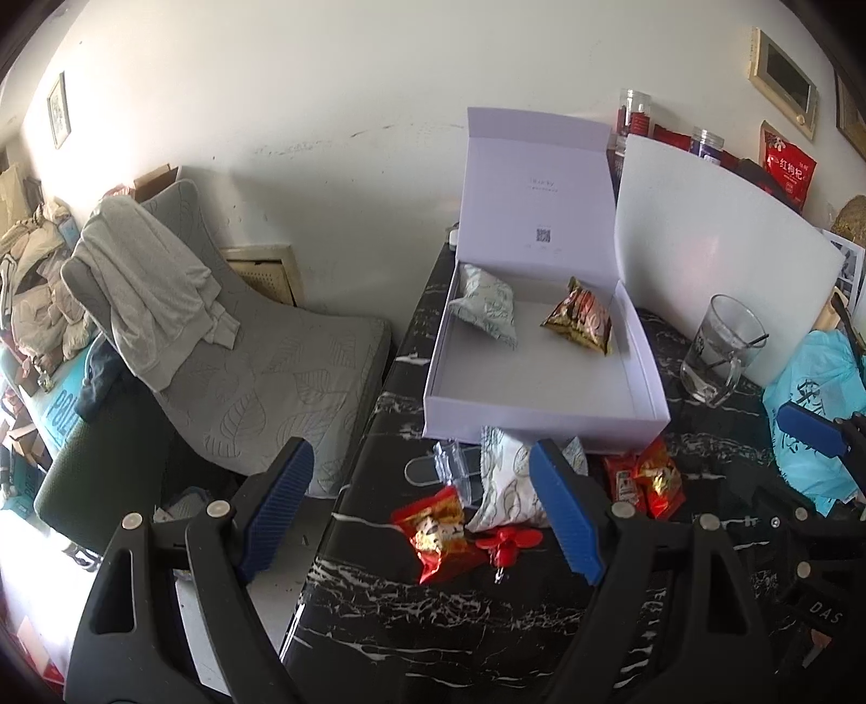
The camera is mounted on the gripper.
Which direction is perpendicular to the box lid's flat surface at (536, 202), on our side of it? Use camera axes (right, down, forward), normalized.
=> [-0.14, -0.15, -0.98]
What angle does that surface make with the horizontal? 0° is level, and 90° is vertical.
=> 36 degrees.
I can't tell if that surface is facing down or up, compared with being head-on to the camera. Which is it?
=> Up.
